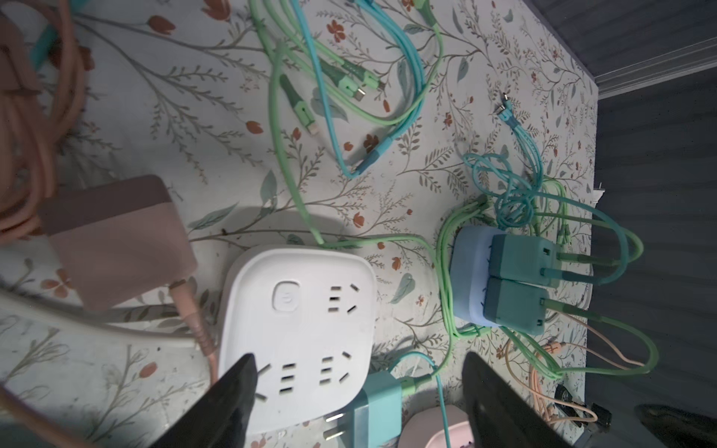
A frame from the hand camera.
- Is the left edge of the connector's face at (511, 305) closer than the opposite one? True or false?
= false
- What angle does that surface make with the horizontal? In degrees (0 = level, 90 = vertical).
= 89°
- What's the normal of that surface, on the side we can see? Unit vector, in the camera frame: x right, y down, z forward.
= x=-0.79, y=-0.25, z=-0.56
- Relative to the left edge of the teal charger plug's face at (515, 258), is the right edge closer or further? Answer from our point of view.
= closer
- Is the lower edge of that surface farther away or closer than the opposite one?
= closer
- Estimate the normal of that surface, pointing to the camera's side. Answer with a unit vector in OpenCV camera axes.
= x=-0.80, y=-0.32, z=-0.51
